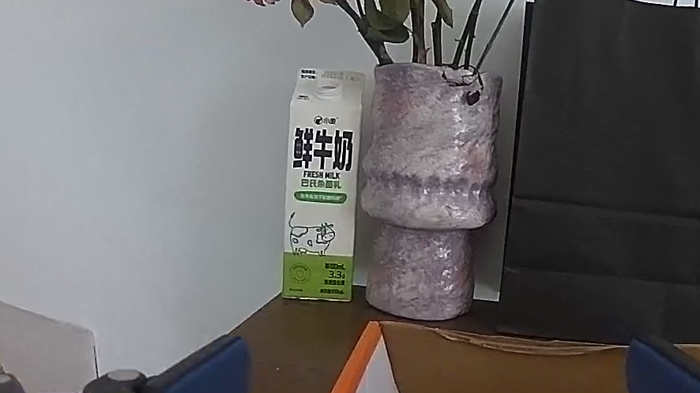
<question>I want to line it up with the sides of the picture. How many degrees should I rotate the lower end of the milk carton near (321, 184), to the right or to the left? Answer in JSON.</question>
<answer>{"turn": "right", "degrees": 3}</answer>
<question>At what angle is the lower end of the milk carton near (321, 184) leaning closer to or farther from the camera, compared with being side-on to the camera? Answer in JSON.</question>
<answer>{"direction": "farther", "degrees": 6}</answer>
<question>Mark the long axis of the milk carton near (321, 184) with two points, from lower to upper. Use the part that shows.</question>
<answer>(317, 300) and (327, 69)</answer>
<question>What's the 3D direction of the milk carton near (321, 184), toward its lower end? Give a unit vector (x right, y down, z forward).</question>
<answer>x=-0.05, y=0.99, z=0.12</answer>
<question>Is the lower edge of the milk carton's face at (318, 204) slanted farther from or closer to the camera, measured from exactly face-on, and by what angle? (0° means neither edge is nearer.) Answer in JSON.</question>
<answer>{"direction": "farther", "degrees": 8}</answer>
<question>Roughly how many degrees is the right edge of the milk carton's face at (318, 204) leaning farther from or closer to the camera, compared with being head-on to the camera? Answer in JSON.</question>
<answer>{"direction": "closer", "degrees": 5}</answer>
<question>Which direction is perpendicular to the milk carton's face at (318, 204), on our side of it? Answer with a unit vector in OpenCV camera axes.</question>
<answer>x=-0.03, y=0.12, z=-0.99</answer>
